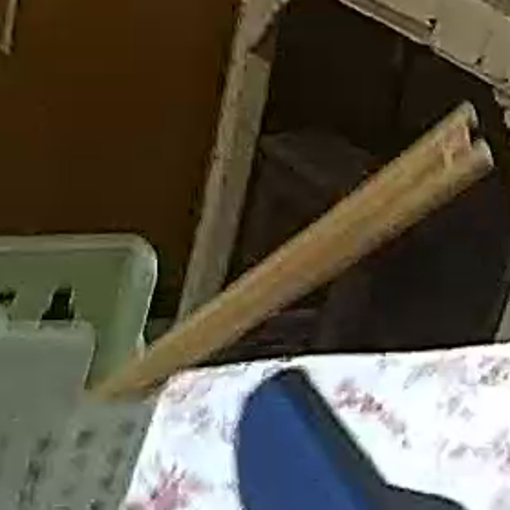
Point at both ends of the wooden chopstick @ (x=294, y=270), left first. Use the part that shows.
(x=96, y=400) and (x=484, y=131)
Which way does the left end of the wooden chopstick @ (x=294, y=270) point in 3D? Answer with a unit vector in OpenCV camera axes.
(-0.79, 0.54, 0.30)
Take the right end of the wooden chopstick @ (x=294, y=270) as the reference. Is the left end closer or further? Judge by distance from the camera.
Further
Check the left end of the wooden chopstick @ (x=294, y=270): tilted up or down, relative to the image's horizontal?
Down
